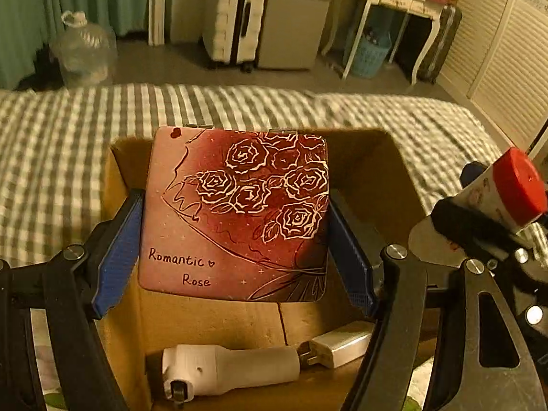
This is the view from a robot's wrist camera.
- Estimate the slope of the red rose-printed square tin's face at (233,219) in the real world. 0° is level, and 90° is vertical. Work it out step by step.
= Normal (right, down, forward): [0.13, -0.10, -0.99]
Up: [0.24, -0.52, -0.82]
Result: 27°
